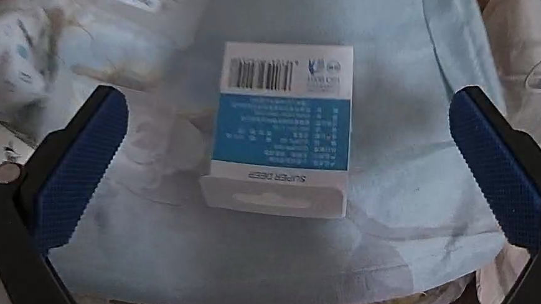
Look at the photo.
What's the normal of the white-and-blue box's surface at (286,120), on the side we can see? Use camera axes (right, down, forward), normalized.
x=-0.14, y=-0.06, z=-0.99

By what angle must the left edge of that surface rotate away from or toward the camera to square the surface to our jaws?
Turn it 6° toward the camera.

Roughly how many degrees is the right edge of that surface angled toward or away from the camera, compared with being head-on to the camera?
6° toward.

